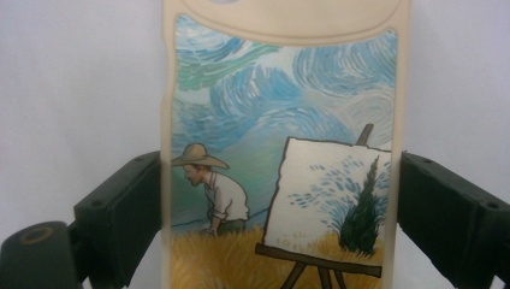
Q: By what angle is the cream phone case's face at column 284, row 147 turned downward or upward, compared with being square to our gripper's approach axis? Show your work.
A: Normal (right, down, forward): (0.02, 0.02, -1.00)
Fingers: (-0.01, -0.29, 0.96)
Result: 16° upward.
